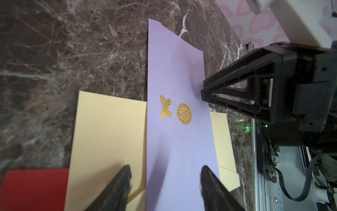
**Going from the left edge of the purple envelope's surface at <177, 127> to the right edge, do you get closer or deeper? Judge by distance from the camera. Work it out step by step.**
Normal (right, down, forward): x=0.61, y=-0.24, z=-0.76
Result: Deeper.

